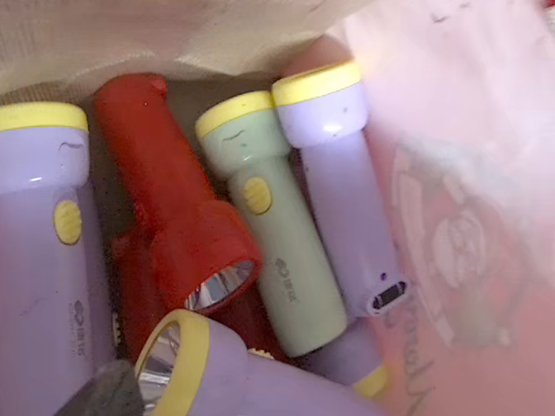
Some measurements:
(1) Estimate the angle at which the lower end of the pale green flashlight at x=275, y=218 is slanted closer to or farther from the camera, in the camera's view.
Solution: Closer to the camera by 2 degrees
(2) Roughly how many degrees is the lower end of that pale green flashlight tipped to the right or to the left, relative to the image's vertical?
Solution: To the right by 20 degrees
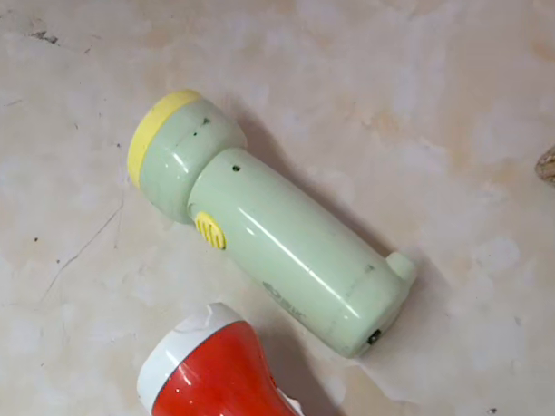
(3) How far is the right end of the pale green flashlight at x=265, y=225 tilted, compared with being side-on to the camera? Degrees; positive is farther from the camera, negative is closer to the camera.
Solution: -22
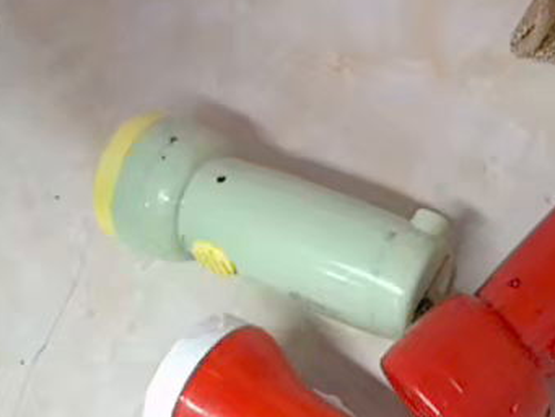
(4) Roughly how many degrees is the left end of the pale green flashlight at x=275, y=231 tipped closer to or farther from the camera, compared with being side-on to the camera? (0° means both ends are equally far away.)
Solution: Farther from the camera by 27 degrees
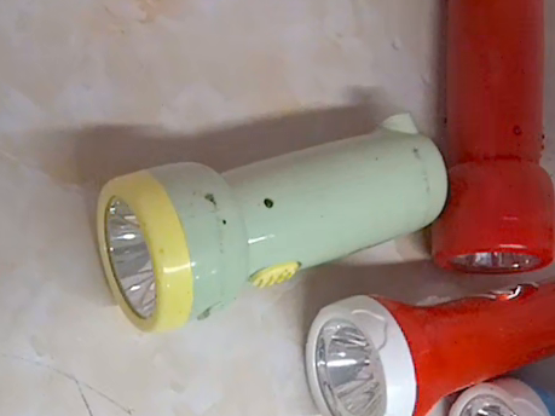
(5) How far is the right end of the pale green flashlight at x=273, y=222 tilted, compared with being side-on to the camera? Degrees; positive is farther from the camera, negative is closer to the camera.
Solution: 37
